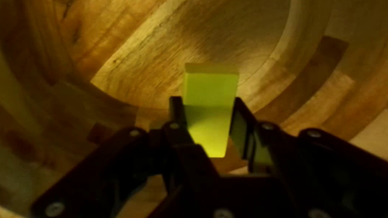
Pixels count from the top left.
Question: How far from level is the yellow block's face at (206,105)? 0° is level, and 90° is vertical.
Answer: 14°

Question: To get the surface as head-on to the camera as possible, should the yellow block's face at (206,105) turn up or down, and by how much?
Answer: turn it up by 28°

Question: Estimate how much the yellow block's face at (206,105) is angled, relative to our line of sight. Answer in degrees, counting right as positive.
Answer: 14

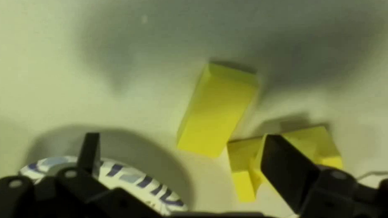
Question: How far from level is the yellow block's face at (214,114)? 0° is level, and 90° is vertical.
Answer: 3°

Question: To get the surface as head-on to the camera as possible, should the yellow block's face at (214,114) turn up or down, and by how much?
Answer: turn it up by 36°

